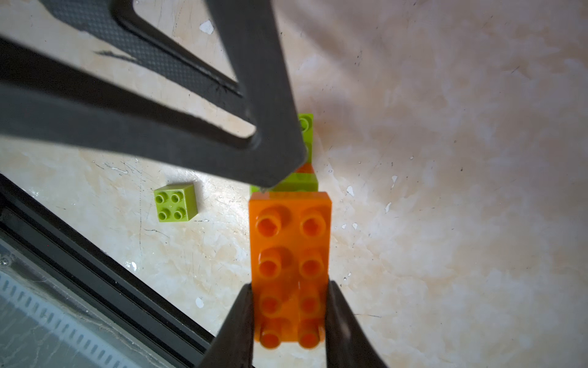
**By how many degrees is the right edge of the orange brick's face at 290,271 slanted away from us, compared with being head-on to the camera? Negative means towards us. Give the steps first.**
Normal (right, down, forward): x=0.01, y=0.22, z=-0.97
Result: -1

